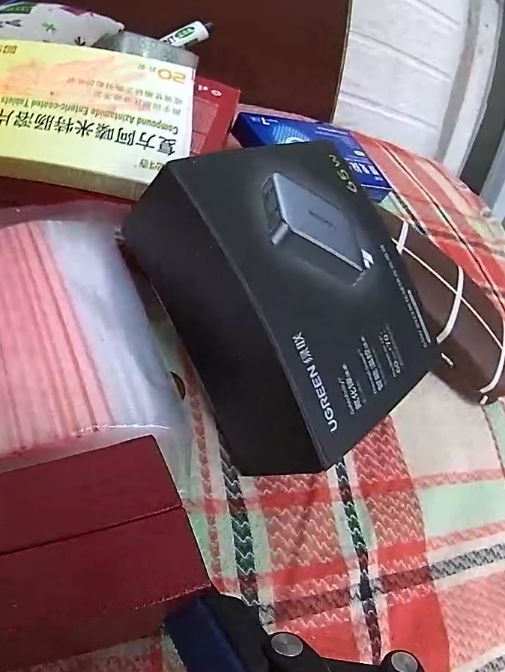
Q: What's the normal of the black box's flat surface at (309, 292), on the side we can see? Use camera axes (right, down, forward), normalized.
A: [0.59, -0.28, -0.76]
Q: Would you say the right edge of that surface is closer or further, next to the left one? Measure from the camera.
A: further
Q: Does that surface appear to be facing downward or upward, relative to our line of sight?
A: upward
